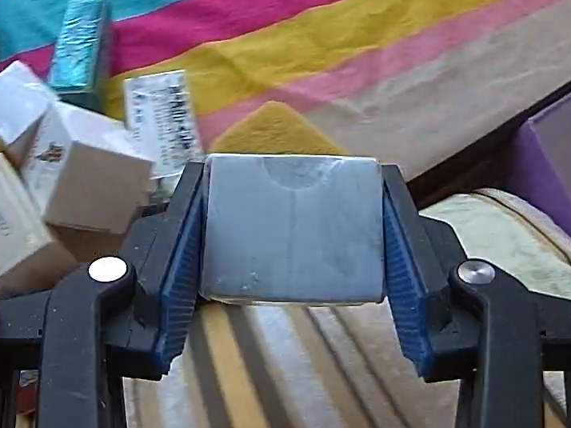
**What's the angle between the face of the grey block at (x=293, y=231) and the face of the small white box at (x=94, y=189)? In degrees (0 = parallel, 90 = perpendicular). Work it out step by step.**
Normal (right, down, forward): (-0.01, -0.16, -0.99)
Other normal: (0.62, 0.49, -0.61)
Result: 59 deg

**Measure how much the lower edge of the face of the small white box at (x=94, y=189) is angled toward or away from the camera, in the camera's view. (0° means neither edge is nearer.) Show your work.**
Normal (right, down, forward): (0.62, 0.49, -0.61)
Result: away by 31 deg

